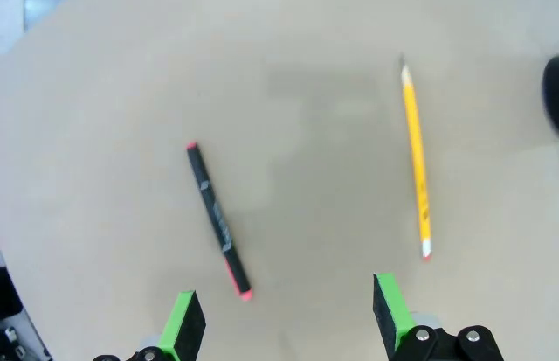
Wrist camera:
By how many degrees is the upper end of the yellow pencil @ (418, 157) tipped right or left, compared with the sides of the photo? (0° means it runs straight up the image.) 7 deg left
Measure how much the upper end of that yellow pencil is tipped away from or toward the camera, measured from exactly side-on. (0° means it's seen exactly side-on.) 7 deg toward
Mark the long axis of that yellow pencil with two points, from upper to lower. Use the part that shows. (401, 57) and (426, 259)
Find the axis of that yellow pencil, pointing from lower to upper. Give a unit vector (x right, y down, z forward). (-0.18, -0.98, -0.12)
